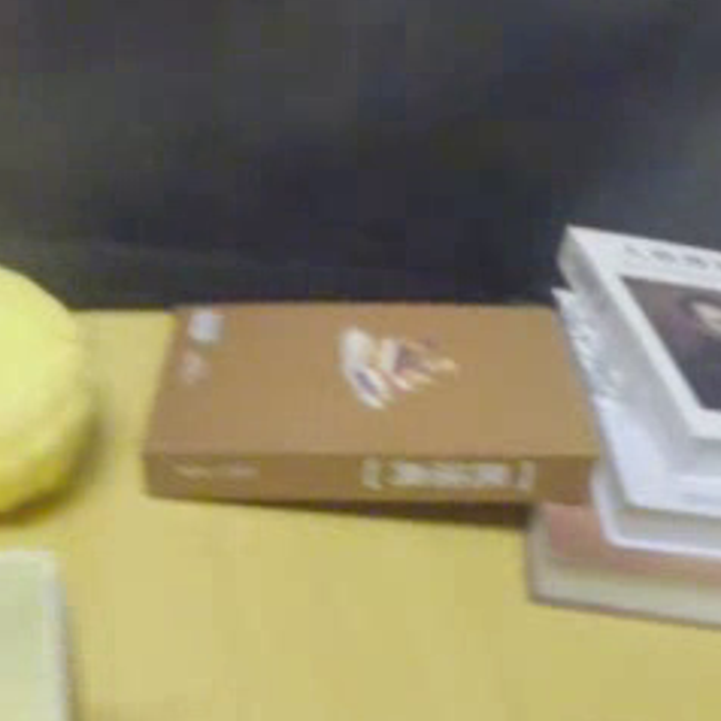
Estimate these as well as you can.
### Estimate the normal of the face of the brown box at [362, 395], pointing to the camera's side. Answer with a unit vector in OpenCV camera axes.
x=0.02, y=-0.84, z=-0.54

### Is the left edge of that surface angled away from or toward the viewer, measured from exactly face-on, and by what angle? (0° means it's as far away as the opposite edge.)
toward by 3°

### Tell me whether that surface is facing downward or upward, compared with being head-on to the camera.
up

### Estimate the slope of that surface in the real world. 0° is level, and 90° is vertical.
8°

